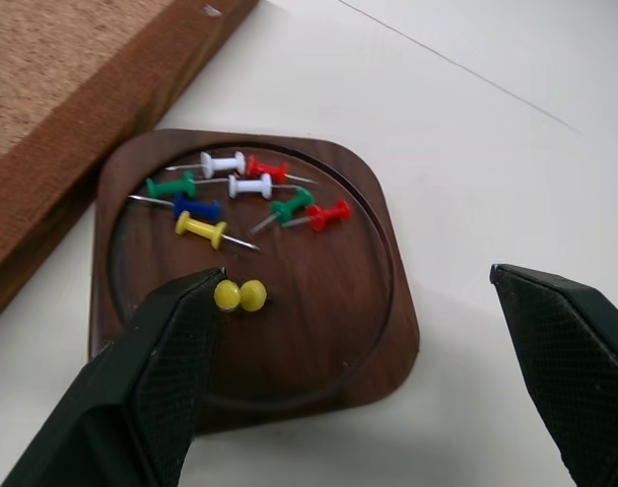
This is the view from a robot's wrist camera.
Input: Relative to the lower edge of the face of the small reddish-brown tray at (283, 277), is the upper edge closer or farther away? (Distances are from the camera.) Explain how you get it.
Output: Normal (right, down, forward): [0.31, -0.41, -0.86]
Result: Farther away
